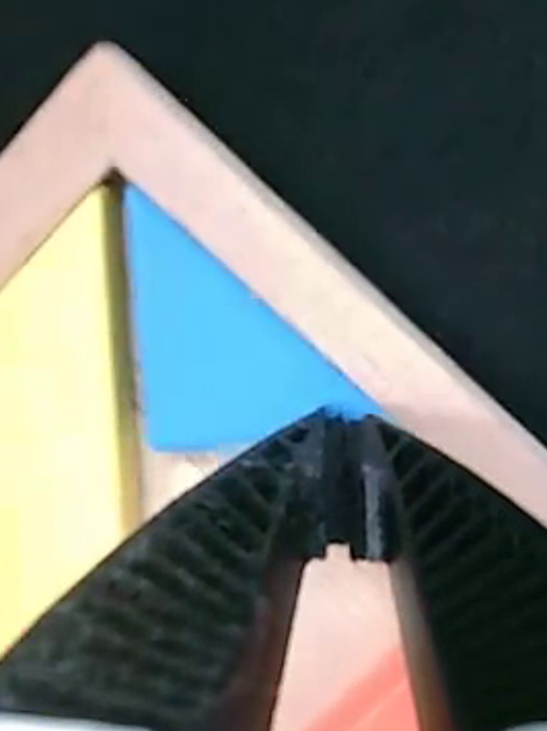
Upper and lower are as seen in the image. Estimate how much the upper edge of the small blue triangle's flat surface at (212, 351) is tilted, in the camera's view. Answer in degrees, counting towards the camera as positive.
15
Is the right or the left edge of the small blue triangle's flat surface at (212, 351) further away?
The left edge.
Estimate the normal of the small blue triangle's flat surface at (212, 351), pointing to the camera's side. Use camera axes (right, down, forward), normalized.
(-0.11, 0.26, -0.96)
